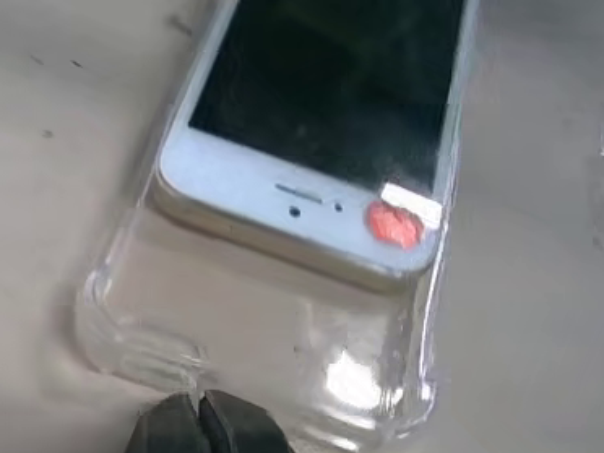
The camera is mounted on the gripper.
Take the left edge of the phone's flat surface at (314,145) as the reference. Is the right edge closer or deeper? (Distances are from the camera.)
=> Deeper
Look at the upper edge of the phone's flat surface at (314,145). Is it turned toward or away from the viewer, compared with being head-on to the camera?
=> Away from the viewer
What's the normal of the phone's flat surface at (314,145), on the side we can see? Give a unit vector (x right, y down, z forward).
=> (0.33, -0.60, -0.73)
